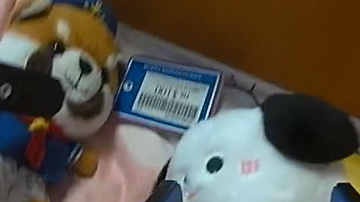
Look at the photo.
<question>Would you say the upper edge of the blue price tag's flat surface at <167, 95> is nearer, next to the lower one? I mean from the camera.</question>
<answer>No</answer>
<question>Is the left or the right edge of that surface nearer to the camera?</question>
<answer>The right edge</answer>
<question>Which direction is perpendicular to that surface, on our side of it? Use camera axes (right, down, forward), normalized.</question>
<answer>x=-0.15, y=-0.40, z=-0.90</answer>
